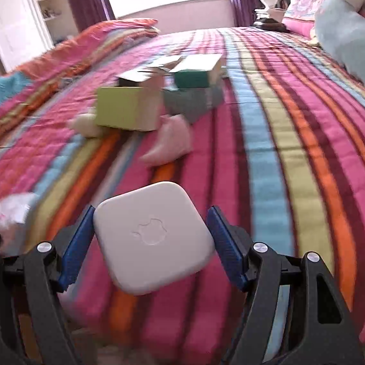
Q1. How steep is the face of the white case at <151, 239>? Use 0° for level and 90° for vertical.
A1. 19°.

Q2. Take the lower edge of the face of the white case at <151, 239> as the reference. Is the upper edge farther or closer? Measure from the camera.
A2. Farther.

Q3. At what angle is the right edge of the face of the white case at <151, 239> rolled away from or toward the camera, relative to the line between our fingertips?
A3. Toward by 1°.

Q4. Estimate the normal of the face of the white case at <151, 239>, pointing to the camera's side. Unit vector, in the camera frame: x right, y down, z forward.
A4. (0.11, -0.50, -0.86)

